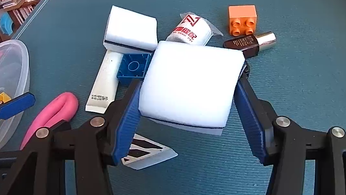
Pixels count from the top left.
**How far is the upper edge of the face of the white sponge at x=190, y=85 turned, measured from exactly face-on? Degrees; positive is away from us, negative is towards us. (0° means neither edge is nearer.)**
21

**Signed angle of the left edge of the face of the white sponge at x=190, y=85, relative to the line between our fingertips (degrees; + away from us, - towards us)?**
6

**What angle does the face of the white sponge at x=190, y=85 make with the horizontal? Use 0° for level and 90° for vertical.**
9 degrees

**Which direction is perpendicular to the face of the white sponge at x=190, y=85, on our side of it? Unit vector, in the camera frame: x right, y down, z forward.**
(-0.17, -0.30, -0.94)

